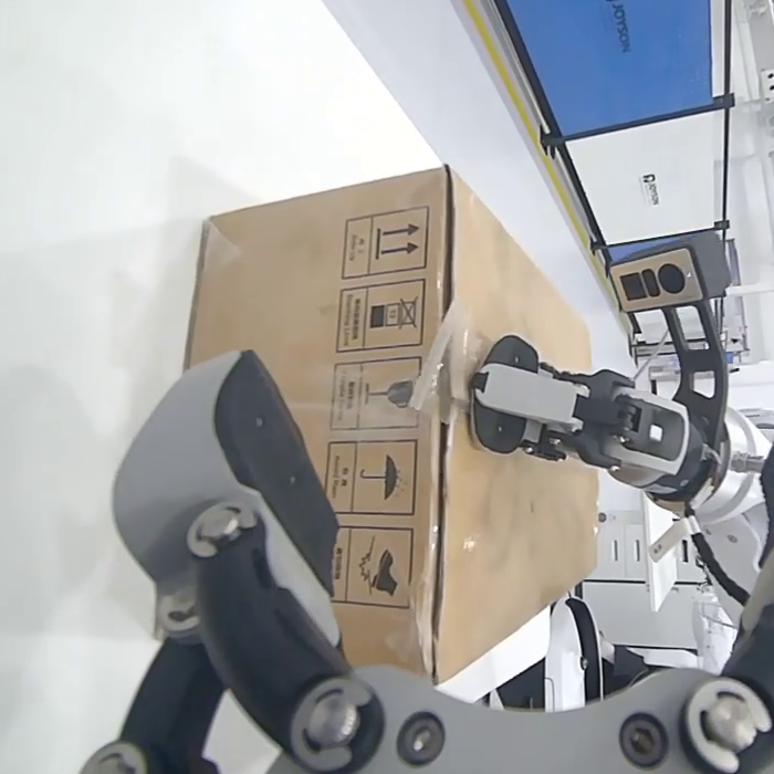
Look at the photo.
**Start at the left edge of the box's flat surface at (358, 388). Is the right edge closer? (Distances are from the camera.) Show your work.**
Normal (right, down, forward): [-0.51, -0.21, -0.84]
Result: yep

